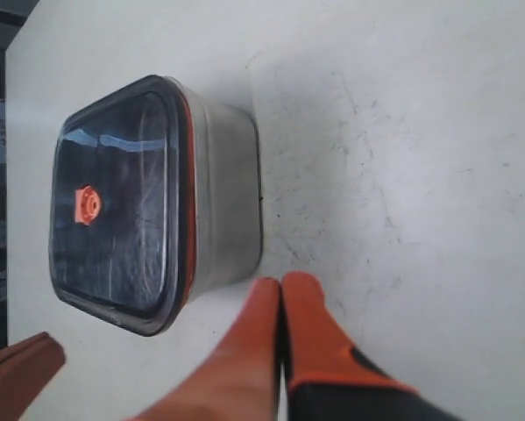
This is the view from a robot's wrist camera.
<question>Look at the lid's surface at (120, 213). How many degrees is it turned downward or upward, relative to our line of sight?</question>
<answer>4° upward.</answer>
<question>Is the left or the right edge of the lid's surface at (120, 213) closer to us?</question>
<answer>The right edge.</answer>
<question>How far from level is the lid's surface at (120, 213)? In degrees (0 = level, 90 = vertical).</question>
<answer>4°.</answer>
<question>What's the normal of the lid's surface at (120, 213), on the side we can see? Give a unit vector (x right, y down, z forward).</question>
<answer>(-0.71, -0.03, -0.70)</answer>
